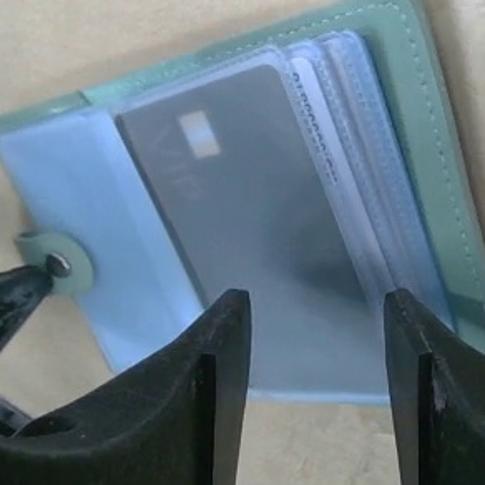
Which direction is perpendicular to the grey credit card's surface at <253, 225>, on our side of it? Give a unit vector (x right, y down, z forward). x=-0.59, y=0.42, z=-0.69
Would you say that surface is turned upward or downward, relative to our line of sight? Down
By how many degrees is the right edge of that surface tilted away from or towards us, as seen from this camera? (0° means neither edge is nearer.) Towards by 39°
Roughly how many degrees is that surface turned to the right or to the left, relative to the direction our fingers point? Left by 32°
